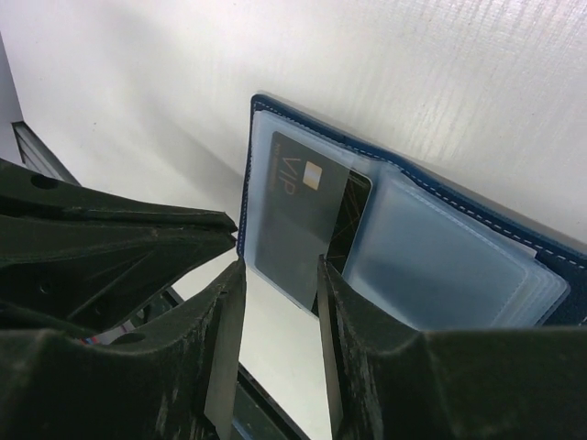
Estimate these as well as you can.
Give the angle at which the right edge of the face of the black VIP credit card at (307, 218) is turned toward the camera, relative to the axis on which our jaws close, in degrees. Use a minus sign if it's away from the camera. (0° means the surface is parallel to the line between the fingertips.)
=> 43
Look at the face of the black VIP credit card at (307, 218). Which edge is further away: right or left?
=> left
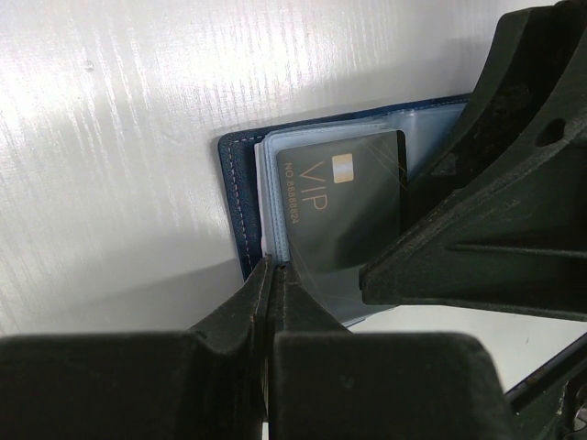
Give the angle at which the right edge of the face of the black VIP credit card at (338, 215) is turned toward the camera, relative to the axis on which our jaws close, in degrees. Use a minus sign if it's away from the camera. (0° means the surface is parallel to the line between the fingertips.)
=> -19
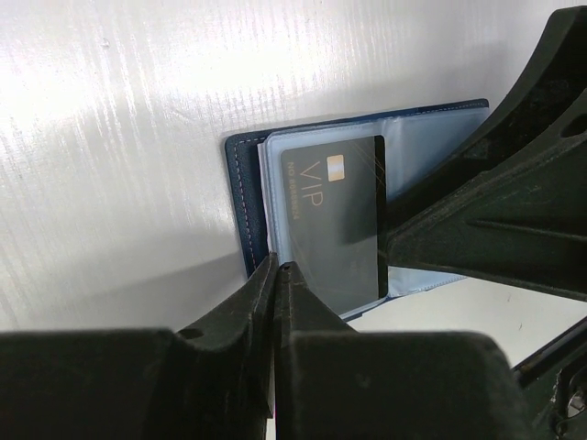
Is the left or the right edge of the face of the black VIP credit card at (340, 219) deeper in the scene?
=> right
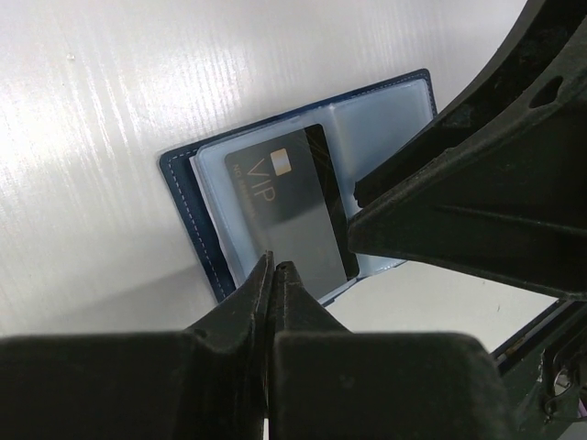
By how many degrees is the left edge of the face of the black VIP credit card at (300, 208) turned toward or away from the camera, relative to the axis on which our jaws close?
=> 29 degrees toward
